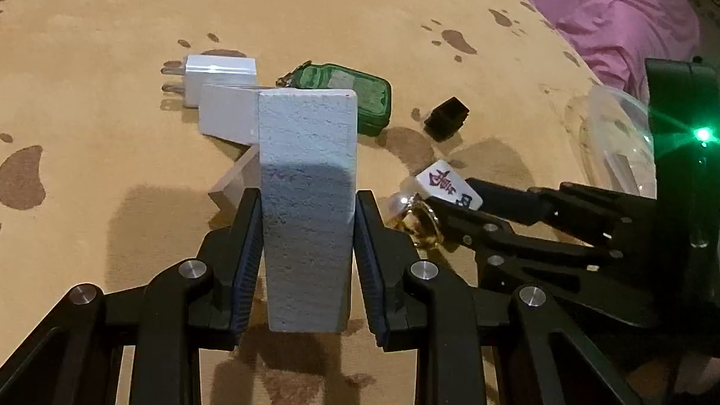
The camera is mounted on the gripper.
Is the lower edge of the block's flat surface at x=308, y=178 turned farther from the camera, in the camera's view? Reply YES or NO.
YES
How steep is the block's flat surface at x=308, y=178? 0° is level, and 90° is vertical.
47°
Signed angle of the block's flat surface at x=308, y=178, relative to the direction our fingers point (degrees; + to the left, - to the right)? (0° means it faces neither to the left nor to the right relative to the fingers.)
4
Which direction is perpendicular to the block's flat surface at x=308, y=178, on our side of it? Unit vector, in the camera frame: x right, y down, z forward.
x=0.09, y=0.25, z=-0.96
